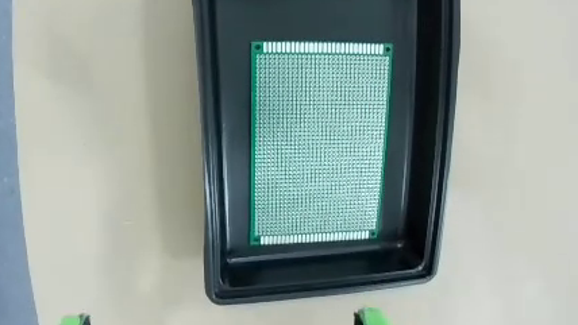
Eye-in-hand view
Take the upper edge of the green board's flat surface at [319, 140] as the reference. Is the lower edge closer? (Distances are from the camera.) No
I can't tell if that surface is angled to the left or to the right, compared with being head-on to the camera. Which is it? To the right
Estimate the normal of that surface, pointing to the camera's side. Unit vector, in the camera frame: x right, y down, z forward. x=0.19, y=0.31, z=-0.93
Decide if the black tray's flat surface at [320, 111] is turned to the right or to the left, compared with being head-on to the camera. To the right
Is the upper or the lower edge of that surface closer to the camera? The upper edge
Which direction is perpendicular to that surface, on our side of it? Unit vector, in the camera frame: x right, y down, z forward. x=0.19, y=0.31, z=-0.93
